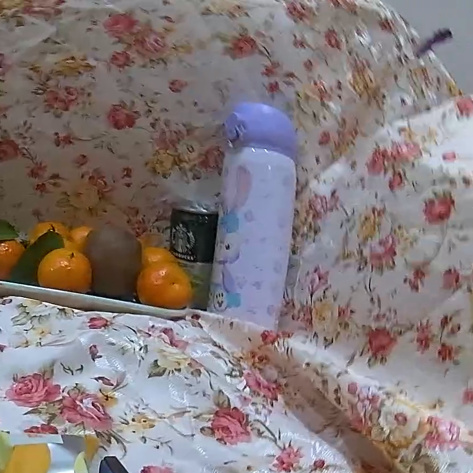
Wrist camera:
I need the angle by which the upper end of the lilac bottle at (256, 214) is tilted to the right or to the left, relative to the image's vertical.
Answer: 3 degrees right.
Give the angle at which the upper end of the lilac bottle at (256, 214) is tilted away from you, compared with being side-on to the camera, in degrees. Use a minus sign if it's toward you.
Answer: 7
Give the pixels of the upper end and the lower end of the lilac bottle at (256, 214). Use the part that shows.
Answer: (257, 102) and (244, 325)
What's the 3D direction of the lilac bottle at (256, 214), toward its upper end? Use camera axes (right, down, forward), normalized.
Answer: (0.11, -0.99, 0.05)
